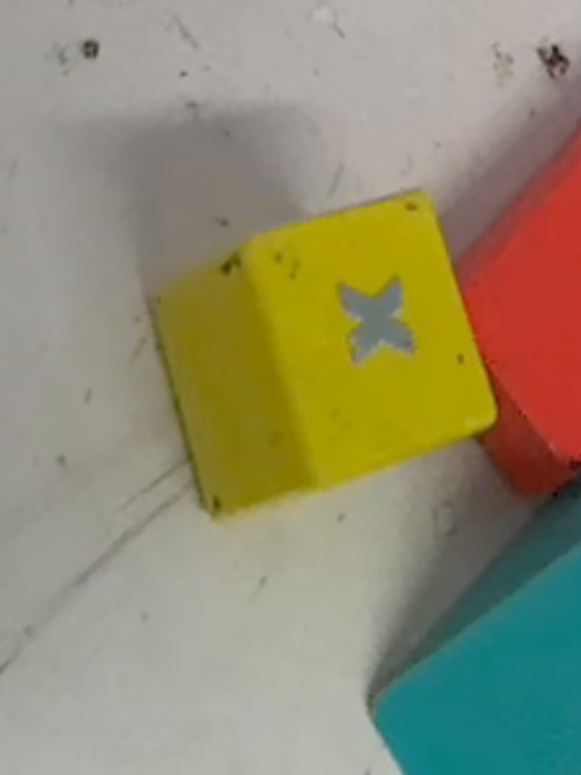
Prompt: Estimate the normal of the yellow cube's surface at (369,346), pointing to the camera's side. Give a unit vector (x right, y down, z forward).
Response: x=0.46, y=-0.16, z=-0.87

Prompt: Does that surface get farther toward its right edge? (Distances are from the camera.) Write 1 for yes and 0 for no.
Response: 1

